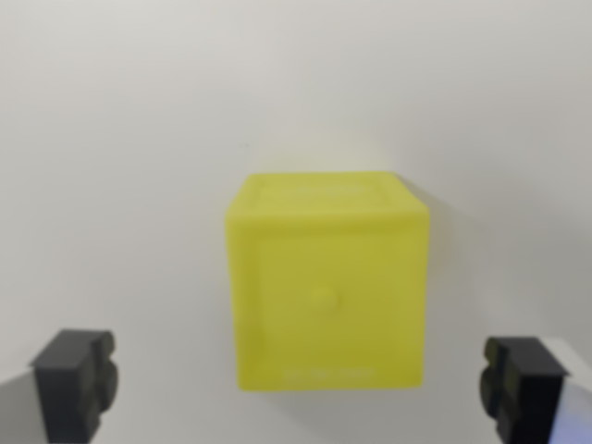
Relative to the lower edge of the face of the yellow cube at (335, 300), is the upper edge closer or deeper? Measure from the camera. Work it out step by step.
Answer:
Normal (right, down, forward): (0.01, 0.26, -0.97)
Result: closer
